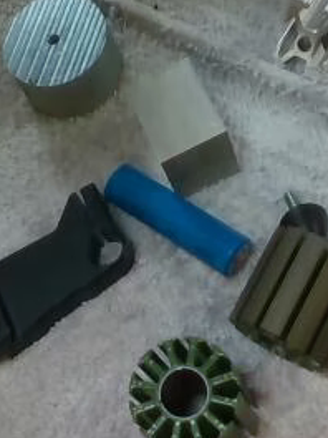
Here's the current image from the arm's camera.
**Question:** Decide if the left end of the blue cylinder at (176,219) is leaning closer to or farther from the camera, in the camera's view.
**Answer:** farther from the camera

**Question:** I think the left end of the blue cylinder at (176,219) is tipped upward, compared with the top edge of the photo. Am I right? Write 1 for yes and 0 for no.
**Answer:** 1

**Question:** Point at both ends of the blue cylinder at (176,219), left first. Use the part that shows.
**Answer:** (110,177) and (243,262)

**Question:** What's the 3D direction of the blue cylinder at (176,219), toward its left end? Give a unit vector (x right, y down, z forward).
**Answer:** x=-0.77, y=-0.49, z=0.40

